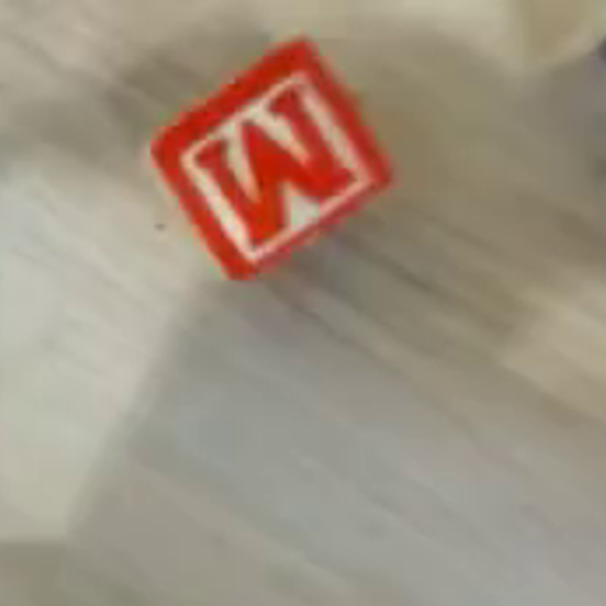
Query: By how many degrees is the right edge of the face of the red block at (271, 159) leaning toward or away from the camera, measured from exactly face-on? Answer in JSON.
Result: {"direction": "away", "degrees": 8}
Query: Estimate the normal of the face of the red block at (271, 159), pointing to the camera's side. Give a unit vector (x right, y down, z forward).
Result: x=0.16, y=0.12, z=-0.98
